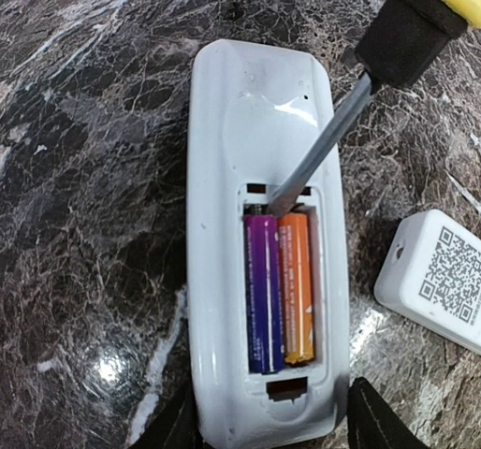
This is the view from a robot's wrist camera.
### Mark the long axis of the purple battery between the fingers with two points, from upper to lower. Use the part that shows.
(262, 215) and (267, 373)

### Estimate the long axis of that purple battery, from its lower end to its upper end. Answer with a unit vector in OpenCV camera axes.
x=-0.02, y=-0.99, z=0.16

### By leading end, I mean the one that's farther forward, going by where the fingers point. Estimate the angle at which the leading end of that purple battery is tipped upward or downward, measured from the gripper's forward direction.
57 degrees up

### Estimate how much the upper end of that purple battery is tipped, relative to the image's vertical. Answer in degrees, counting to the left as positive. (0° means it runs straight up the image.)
2

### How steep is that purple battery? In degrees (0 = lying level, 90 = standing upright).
1 degree

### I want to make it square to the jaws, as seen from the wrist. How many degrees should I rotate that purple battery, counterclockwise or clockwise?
turn it 1 degree CW

